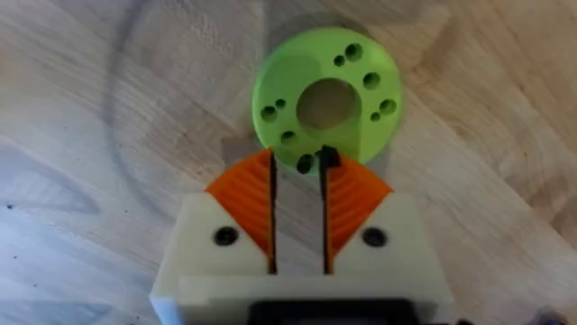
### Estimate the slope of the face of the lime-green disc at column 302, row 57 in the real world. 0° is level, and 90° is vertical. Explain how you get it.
Normal (right, down, forward): (0.07, 0.35, -0.93)
Up: (0.08, 0.37, -0.93)
Result: 1 degree

